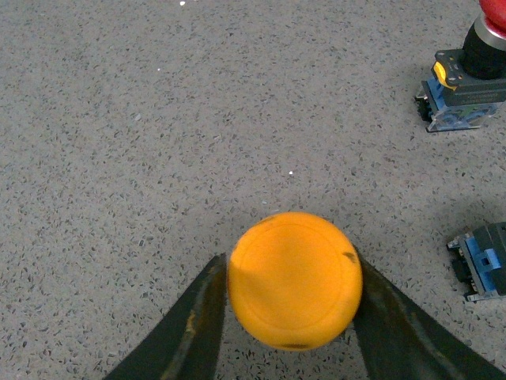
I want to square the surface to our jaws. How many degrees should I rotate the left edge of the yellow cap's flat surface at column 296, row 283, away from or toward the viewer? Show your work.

Normal (right, down, forward): [-0.14, -0.41, -0.90]
Line between the fingertips: [1.00, 0.02, 0.02]
Result: Turn it toward the viewer by 9°

